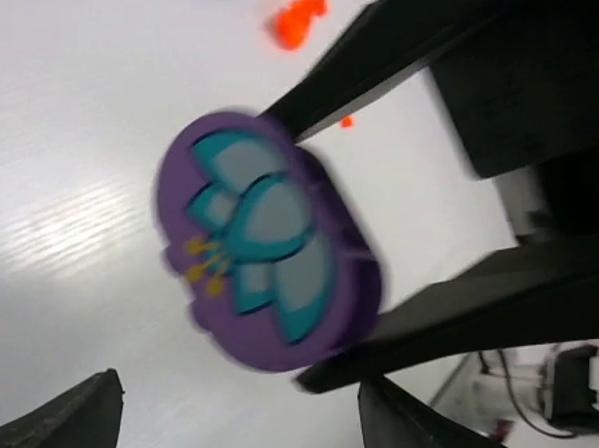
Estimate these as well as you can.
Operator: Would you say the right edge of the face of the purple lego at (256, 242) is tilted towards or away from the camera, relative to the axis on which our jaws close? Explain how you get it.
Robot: Normal (right, down, forward): [-0.40, -0.10, -0.91]
Line between the fingertips: [1.00, 0.00, 0.07]
Result: Towards.
